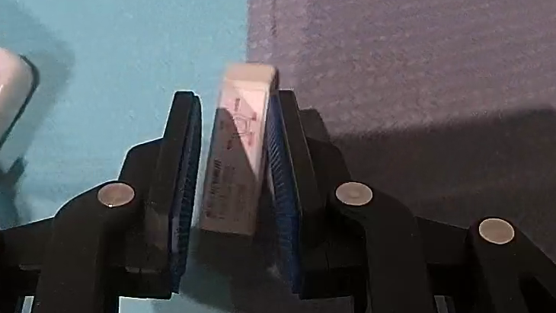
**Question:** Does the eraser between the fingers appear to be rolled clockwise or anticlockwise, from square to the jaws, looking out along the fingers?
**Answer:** clockwise

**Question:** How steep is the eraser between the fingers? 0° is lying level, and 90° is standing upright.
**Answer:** 0 deg

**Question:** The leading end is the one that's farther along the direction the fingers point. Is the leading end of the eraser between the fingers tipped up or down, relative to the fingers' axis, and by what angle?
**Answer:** 47 deg up

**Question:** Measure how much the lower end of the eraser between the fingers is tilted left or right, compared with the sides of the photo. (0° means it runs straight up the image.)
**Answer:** 8 deg left

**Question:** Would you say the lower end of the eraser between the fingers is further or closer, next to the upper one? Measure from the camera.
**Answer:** closer

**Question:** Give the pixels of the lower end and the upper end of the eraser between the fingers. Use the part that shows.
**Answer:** [224, 233] and [250, 62]

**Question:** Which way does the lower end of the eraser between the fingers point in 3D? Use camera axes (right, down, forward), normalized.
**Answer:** [-0.11, 0.98, -0.13]

